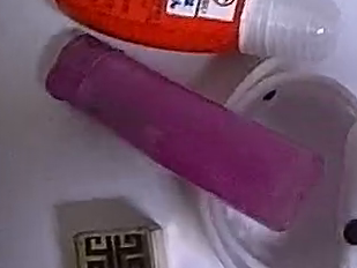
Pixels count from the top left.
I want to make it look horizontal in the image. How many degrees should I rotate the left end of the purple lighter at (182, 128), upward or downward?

Turn it 30 degrees downward

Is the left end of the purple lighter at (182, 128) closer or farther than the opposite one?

Farther

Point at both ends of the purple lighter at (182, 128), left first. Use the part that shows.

(58, 53) and (308, 197)

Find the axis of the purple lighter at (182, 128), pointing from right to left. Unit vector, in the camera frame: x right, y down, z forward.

[-0.72, -0.43, 0.54]

